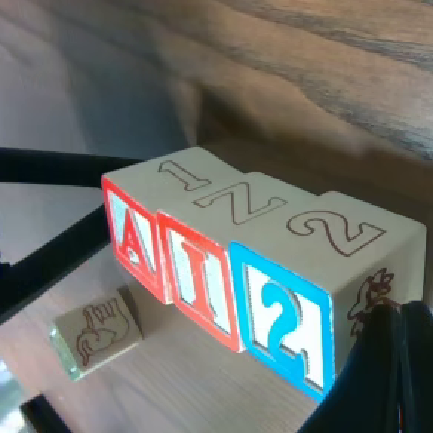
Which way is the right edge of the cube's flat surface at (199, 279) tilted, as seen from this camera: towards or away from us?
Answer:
Towards us
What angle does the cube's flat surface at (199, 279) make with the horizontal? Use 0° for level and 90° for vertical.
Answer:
1°
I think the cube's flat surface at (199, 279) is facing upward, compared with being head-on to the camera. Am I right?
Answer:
No
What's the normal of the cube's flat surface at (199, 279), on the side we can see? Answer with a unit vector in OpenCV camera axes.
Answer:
x=-0.82, y=0.34, z=-0.47
